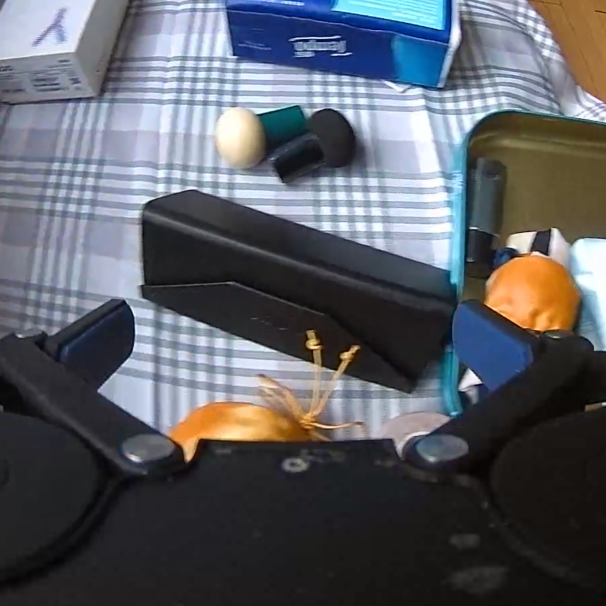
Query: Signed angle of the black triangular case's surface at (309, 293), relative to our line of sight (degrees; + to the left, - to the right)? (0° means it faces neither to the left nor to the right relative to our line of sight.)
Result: 19
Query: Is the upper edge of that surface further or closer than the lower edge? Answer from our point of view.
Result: closer
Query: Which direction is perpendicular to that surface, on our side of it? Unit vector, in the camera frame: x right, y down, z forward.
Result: x=-0.27, y=0.59, z=-0.76
